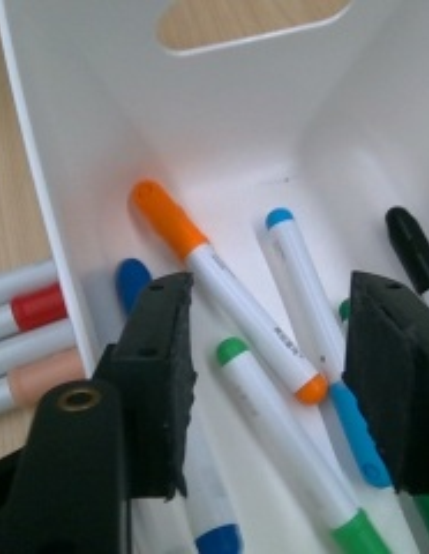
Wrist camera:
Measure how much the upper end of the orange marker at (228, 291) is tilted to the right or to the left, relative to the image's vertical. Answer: left by 40 degrees
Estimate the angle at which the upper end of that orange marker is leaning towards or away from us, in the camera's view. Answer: away by 8 degrees
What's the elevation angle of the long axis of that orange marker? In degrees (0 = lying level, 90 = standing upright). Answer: 6 degrees
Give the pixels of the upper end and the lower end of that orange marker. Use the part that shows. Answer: (139, 183) and (319, 400)
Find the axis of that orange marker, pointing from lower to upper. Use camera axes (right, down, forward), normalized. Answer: [-0.63, -0.76, 0.17]
